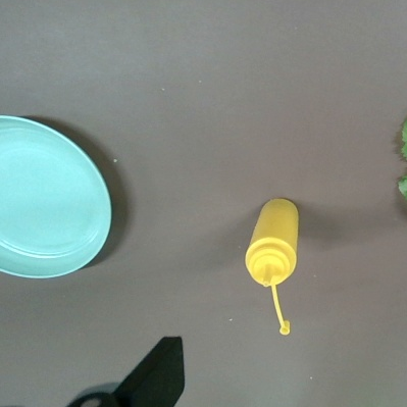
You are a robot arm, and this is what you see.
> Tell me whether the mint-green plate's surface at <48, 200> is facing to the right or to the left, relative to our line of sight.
to the left
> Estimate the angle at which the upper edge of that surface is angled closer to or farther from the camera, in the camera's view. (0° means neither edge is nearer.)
closer to the camera by 21°
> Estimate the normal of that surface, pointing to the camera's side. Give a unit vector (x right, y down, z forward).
x=-0.25, y=0.32, z=-0.91
